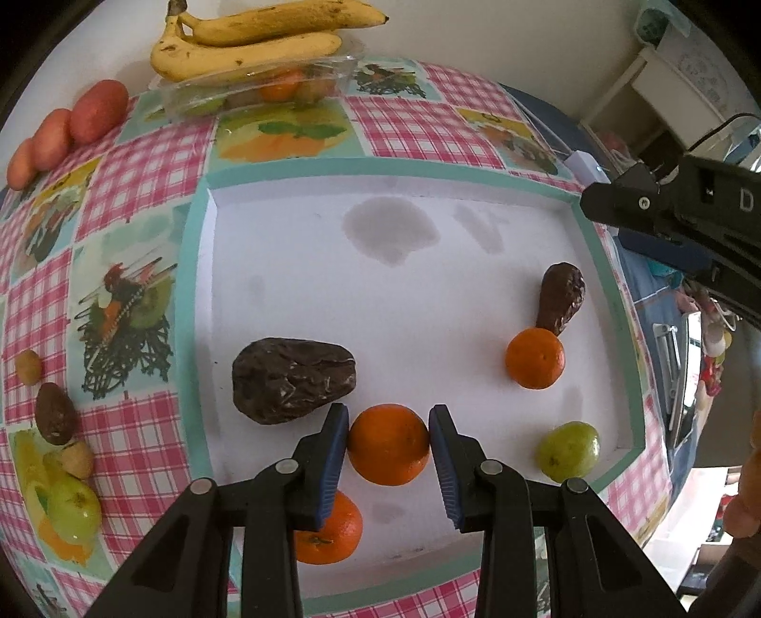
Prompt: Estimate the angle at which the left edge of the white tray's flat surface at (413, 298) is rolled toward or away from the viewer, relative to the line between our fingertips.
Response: 13° toward

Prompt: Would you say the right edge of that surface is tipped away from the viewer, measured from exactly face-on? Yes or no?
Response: yes

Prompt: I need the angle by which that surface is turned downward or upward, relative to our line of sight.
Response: 21° up

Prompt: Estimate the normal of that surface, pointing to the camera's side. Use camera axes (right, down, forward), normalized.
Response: [0.22, -0.31, -0.92]

